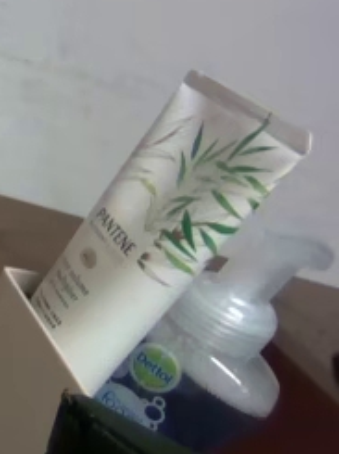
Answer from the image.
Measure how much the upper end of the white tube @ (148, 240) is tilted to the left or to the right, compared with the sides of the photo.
To the right by 37°.
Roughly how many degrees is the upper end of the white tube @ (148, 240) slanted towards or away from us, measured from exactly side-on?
Towards us by 16°.
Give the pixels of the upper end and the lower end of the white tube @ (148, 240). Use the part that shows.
(258, 95) and (53, 366)
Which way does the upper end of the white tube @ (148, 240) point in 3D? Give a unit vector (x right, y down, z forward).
x=0.52, y=-0.82, z=-0.23
